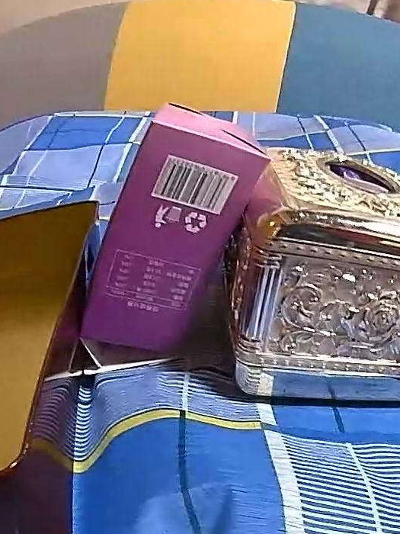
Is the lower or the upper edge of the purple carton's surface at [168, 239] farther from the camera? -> lower
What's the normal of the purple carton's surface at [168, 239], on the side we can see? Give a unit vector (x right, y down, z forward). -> x=0.05, y=0.42, z=-0.91
